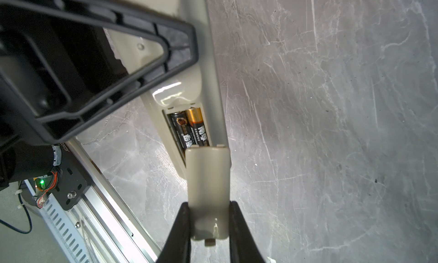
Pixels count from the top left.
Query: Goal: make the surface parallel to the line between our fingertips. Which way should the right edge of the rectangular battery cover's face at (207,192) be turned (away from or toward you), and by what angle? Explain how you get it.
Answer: Normal (right, down, forward): [0.07, 0.16, -0.98]
Line between the fingertips: [1.00, 0.00, 0.04]
Result: Turn it toward me by 1 degree.
